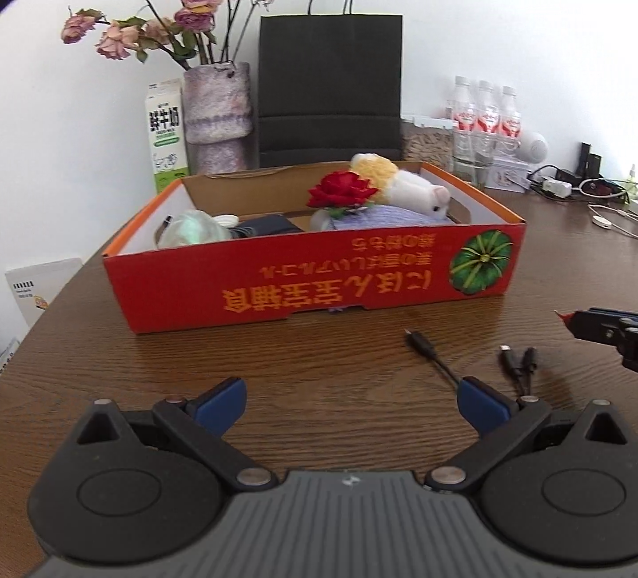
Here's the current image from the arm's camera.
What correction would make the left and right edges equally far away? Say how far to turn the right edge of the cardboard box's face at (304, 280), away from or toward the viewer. Turn it 6° toward the viewer.
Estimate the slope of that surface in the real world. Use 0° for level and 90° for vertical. 87°.
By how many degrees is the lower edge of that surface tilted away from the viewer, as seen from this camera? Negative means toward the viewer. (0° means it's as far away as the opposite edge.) 34
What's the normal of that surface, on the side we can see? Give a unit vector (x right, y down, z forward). x=0.12, y=0.58, z=-0.80
